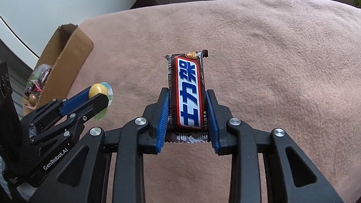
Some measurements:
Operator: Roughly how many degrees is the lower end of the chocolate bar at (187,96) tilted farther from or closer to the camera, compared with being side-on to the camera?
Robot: 16° closer
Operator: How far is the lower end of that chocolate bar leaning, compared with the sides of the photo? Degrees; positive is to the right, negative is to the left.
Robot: 1
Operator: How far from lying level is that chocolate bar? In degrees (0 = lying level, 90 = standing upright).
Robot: 5°
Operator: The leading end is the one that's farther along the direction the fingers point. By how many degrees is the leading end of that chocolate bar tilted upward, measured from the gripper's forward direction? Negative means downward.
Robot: 44
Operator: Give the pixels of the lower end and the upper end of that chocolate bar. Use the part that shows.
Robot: (188,142) and (186,50)
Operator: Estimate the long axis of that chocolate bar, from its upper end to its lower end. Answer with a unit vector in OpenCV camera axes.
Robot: x=0.01, y=0.98, z=-0.22
